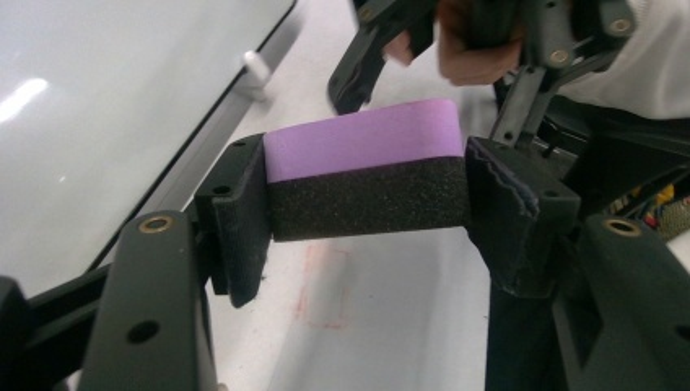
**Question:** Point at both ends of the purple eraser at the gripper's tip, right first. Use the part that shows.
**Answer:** column 460, row 126 and column 263, row 159

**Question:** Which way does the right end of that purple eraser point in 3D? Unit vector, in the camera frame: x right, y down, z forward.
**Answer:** [0.98, -0.15, -0.15]

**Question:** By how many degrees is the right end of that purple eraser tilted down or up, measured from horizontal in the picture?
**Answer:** up by 10°

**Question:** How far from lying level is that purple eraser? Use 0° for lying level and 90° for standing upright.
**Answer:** 26°

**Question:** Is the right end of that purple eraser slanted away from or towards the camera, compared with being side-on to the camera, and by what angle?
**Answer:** towards by 6°

